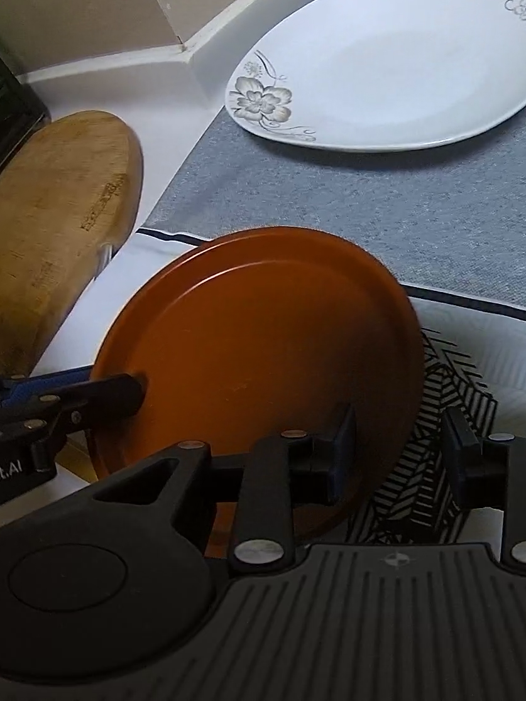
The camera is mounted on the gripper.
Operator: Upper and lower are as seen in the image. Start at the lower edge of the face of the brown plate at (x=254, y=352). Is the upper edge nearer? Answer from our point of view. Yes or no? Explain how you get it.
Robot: Normal (right, down, forward): (-0.41, -0.36, -0.84)
Result: no
